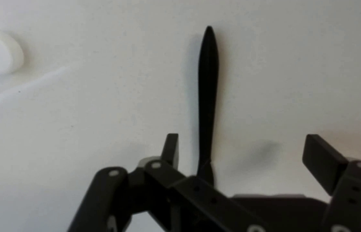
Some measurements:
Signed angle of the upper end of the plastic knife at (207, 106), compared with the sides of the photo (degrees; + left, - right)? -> -2
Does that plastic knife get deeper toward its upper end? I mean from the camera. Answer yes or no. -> No
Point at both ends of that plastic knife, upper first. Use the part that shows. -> (210, 25) and (204, 185)
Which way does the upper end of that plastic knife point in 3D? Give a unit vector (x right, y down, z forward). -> [-0.01, -0.90, -0.44]
